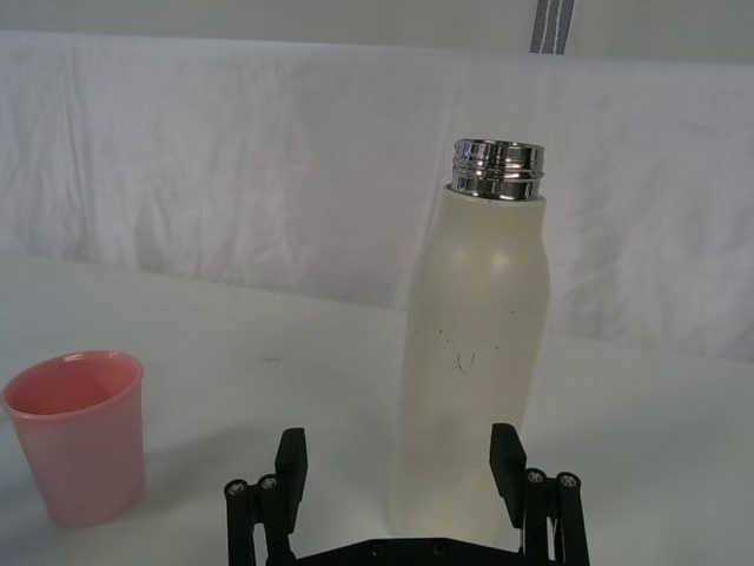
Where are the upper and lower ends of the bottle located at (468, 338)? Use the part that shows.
(504, 141) and (428, 545)
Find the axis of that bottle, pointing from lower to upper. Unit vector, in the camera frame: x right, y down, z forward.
[0.11, -0.95, -0.29]
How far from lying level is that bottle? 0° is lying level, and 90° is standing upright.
85 degrees
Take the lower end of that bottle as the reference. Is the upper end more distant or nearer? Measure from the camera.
Nearer
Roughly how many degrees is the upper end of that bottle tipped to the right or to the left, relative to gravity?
Right by 2 degrees
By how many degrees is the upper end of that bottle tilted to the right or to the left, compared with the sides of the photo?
Right by 11 degrees
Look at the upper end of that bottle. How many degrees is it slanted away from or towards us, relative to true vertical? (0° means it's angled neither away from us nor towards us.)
Away by 4 degrees
